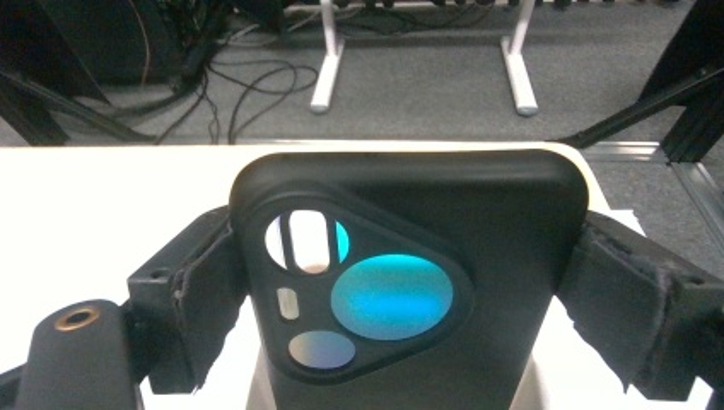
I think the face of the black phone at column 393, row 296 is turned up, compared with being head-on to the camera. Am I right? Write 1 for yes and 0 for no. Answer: 0
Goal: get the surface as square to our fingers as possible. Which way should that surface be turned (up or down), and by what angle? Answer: turn it up by 7 degrees
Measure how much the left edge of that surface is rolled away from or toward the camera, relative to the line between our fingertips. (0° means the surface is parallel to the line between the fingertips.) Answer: toward the camera by 1 degree
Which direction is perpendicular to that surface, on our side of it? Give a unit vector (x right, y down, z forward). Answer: x=0.01, y=0.42, z=-0.91
